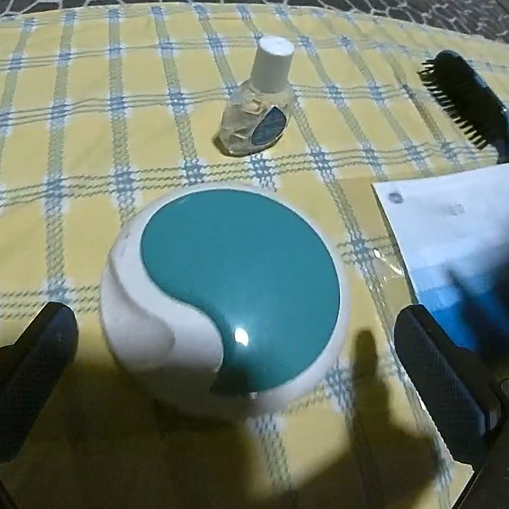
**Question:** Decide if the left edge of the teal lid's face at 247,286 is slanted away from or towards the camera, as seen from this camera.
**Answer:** towards

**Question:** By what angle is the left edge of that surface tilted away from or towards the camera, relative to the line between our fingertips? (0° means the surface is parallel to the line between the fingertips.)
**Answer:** 7 degrees towards

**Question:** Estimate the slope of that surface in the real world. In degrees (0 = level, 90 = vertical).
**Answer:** 2 degrees

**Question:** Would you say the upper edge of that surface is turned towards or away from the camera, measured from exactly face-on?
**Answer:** away

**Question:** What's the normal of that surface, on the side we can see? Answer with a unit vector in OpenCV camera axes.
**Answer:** x=0.18, y=-0.44, z=-0.88

